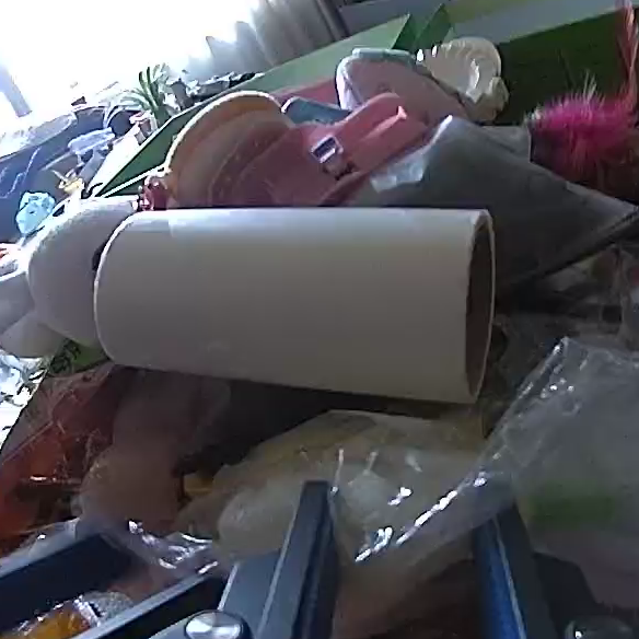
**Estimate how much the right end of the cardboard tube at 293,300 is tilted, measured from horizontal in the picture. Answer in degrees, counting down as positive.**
3

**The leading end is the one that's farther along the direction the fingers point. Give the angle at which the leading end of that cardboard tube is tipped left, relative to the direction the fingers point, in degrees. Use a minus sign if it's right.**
75

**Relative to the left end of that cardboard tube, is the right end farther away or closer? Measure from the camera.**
Closer

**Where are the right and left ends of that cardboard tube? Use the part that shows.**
492,312 and 95,289

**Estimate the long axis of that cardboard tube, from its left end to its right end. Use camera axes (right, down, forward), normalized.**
[0.92, 0.06, -0.38]

